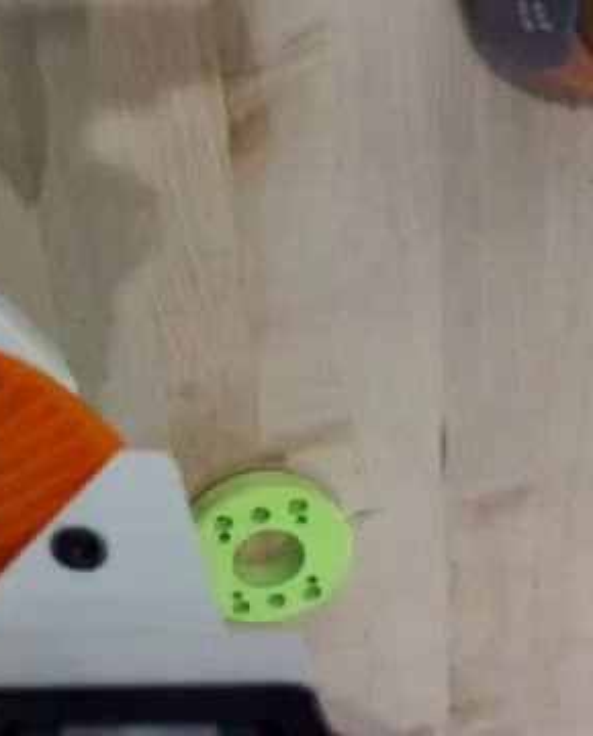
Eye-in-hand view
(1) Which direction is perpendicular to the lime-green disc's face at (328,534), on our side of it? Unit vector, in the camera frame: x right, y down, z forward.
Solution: [0.36, 0.37, -0.86]
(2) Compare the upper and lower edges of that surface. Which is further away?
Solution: Lower.
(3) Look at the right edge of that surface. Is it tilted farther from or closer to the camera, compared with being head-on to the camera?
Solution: Farther.
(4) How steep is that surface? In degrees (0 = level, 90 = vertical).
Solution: 0 degrees.
